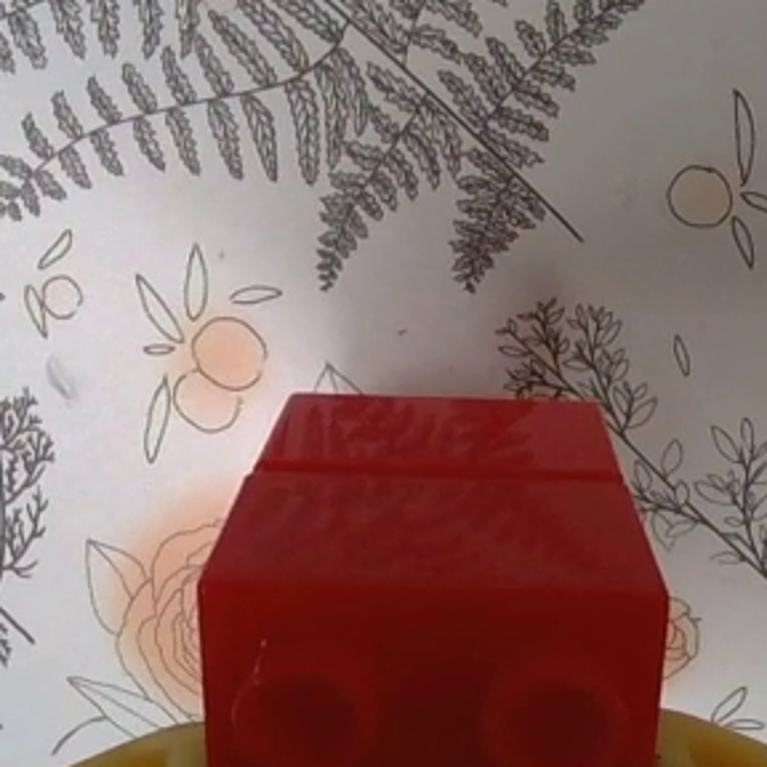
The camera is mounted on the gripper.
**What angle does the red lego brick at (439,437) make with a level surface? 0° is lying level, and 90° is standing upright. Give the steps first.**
Ends: right (620,446); left (261,427)
Axis, left to right (right, down, forward): [0.99, 0.05, -0.13]
Up: [-0.08, 0.31, -0.95]
Result: 3 degrees

